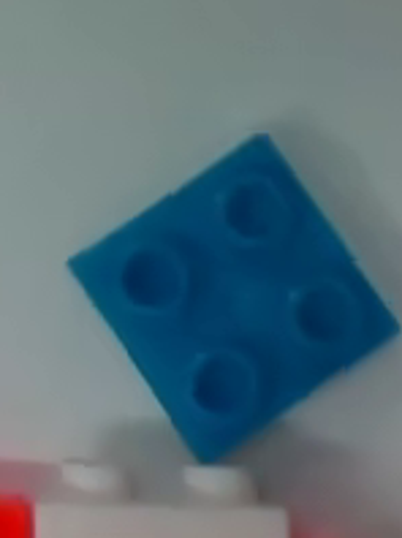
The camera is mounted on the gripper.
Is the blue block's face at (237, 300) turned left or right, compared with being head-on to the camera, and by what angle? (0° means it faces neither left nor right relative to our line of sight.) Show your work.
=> Normal (right, down, forward): (0.09, -0.03, -1.00)
Result: Right by 6°.
